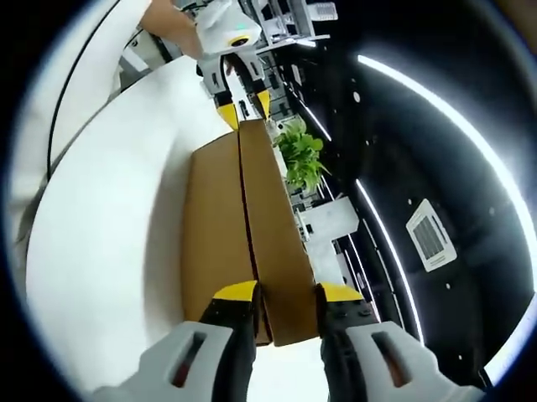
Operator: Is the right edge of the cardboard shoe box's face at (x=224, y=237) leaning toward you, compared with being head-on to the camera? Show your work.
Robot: Normal (right, down, forward): (-0.40, -0.50, -0.77)
Result: Yes
